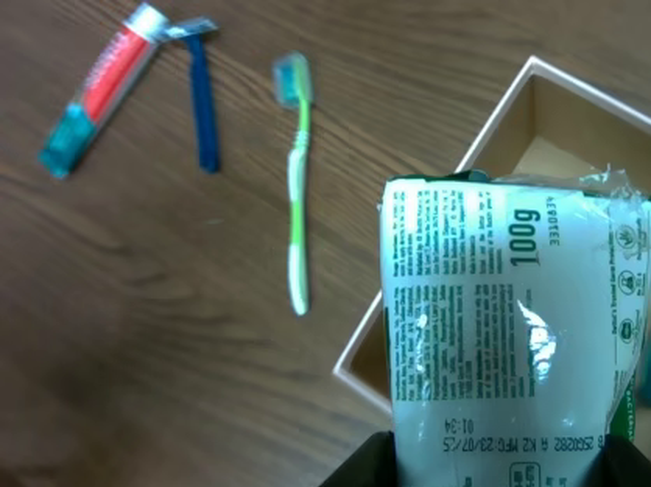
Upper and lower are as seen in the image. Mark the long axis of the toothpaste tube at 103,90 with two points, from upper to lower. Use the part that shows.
157,11 and 46,171
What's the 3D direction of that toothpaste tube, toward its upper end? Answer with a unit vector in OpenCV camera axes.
x=0.56, y=-0.81, z=-0.18
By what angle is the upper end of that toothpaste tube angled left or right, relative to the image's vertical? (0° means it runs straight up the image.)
35° right
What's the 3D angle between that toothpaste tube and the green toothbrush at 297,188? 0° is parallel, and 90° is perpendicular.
39°
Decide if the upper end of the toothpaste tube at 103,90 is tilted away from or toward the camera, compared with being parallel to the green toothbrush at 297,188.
toward
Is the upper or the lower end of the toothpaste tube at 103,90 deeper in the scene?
lower
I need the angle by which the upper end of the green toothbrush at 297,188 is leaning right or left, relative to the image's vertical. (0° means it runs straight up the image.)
0°
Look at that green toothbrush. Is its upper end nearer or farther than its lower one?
farther
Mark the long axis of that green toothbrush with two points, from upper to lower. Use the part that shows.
299,52 and 297,315
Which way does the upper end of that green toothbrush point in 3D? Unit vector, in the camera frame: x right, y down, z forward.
x=0.01, y=-0.99, z=0.17
